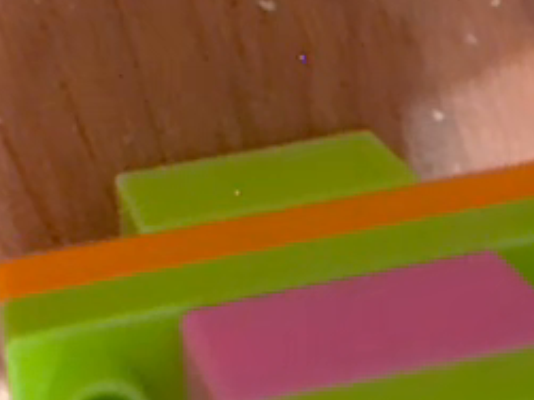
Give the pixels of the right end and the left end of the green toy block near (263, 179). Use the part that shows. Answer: (410, 152) and (118, 205)
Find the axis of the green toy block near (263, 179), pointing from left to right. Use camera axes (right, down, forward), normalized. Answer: [0.96, -0.17, 0.21]
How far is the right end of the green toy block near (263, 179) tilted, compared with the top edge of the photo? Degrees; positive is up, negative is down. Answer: 10
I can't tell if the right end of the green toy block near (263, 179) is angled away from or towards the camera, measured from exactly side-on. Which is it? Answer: away
